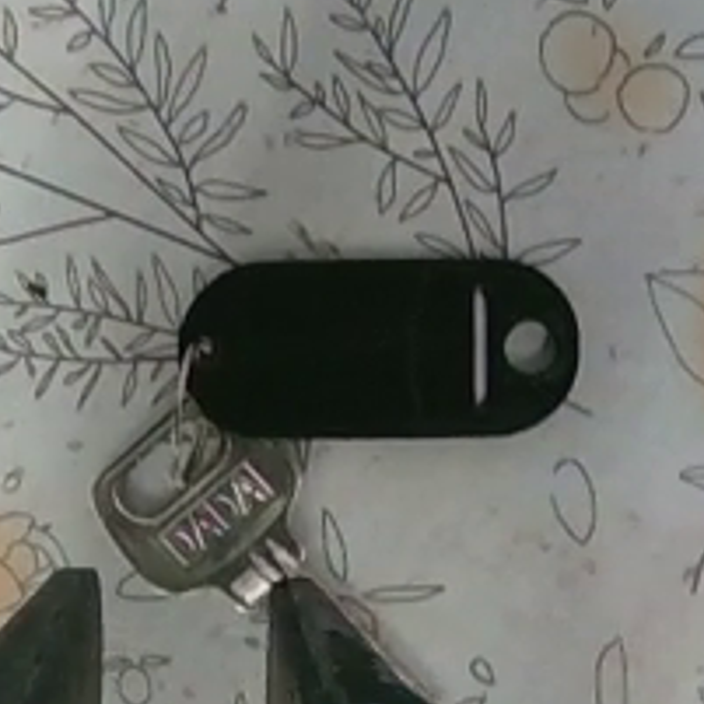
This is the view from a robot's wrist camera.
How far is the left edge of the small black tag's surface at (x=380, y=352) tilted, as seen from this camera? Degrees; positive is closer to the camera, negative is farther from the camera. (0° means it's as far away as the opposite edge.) 3
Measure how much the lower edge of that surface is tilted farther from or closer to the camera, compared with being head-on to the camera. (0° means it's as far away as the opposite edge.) 3° farther
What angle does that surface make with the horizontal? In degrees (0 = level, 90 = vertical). 2°
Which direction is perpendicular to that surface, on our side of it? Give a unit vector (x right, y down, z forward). x=0.03, y=0.05, z=-1.00
